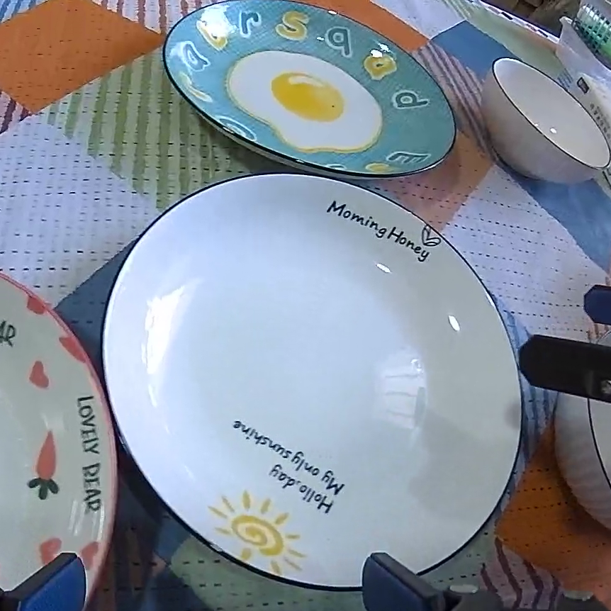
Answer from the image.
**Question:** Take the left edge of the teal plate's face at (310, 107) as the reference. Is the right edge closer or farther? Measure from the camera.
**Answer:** farther

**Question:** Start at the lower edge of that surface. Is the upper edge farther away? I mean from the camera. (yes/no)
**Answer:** yes

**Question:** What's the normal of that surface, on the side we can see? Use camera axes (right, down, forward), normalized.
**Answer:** (0.30, -0.46, -0.83)

